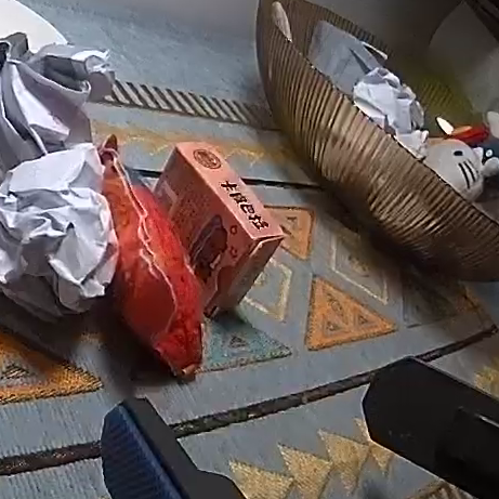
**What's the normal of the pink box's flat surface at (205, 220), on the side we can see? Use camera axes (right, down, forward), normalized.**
[-0.65, 0.05, -0.76]

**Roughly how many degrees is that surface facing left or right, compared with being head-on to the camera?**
left by 44°

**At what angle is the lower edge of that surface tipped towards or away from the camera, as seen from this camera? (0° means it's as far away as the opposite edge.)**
away from the camera by 3°

